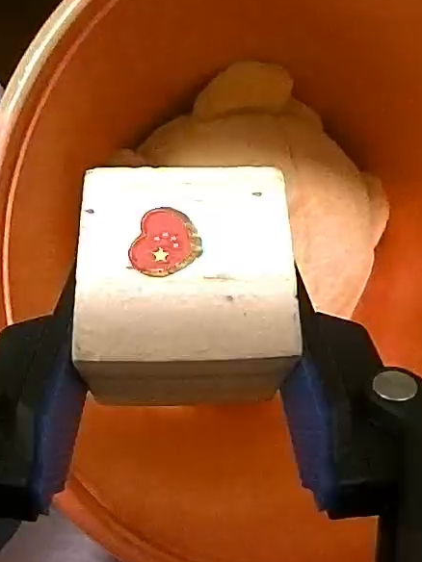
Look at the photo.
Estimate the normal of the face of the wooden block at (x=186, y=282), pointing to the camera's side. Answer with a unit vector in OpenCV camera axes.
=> [0.04, -0.32, -0.95]
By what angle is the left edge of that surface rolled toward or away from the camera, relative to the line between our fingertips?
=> 1° away
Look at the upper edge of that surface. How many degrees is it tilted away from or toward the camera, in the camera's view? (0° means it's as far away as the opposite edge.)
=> 19° away
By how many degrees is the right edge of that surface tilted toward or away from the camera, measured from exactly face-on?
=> 0°
